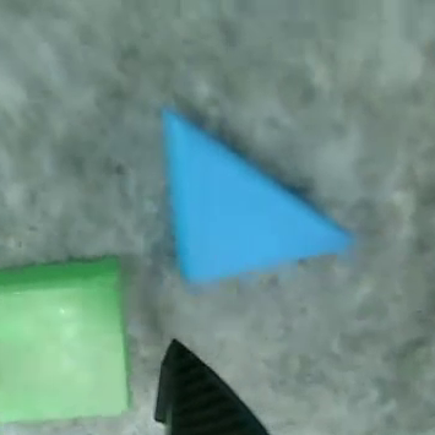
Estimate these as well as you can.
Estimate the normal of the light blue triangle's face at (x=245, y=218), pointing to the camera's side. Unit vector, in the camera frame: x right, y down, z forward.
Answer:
x=0.36, y=0.37, z=-0.86
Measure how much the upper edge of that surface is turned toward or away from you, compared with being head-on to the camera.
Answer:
Toward me by 24 deg
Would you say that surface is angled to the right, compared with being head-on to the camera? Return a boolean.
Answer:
True
